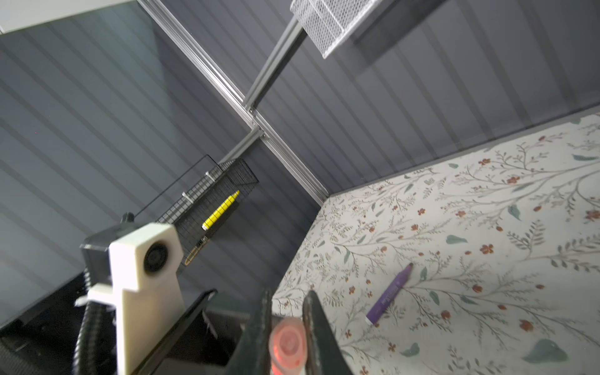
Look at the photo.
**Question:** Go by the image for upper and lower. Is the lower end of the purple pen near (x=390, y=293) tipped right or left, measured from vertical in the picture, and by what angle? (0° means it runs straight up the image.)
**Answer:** Left by 36°

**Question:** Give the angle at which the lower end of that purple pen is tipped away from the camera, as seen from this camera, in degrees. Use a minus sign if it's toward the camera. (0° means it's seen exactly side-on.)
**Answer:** -6

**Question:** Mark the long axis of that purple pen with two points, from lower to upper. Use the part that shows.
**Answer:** (x=368, y=323) and (x=412, y=263)

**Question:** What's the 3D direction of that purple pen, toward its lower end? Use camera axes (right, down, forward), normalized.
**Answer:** [-0.68, 0.72, -0.16]

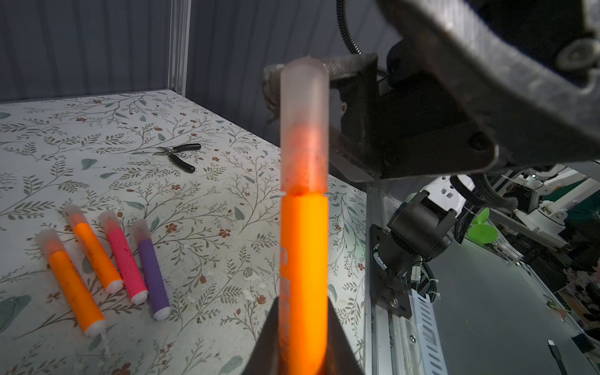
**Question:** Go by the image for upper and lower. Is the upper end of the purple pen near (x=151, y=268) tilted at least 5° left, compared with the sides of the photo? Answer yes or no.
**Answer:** Yes

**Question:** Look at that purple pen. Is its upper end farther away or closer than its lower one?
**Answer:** Farther away

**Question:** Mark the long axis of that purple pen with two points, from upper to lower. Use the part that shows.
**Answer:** (x=139, y=219) and (x=163, y=319)

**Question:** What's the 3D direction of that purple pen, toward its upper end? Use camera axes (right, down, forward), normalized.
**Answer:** [-0.58, -0.62, 0.53]

